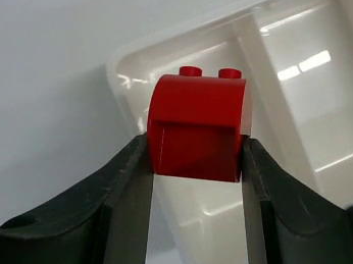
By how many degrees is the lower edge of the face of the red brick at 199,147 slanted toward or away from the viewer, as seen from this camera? 5 degrees away
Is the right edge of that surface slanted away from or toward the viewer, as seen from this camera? toward
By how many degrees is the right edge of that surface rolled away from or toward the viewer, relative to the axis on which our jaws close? 11 degrees toward
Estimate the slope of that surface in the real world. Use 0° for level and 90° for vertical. 17 degrees
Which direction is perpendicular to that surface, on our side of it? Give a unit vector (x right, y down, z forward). [-0.28, 0.05, -0.96]
